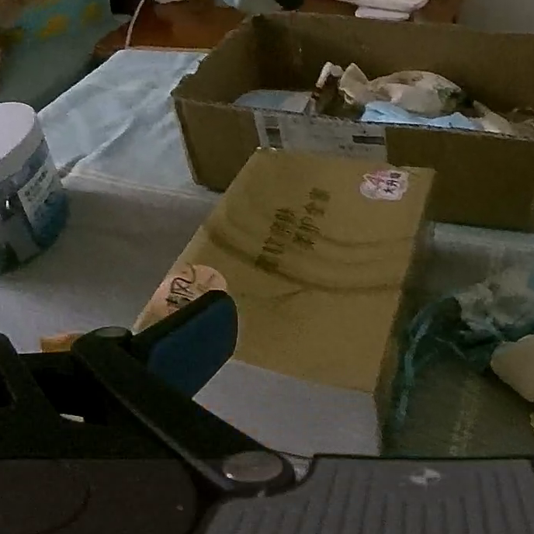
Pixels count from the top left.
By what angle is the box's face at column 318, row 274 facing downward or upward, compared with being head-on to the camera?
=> Upward by 45 degrees.
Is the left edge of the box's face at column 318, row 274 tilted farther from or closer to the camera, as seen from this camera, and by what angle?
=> Farther from the camera by 5 degrees.
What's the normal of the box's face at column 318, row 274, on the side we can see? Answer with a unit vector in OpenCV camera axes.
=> [-0.12, -0.71, -0.69]
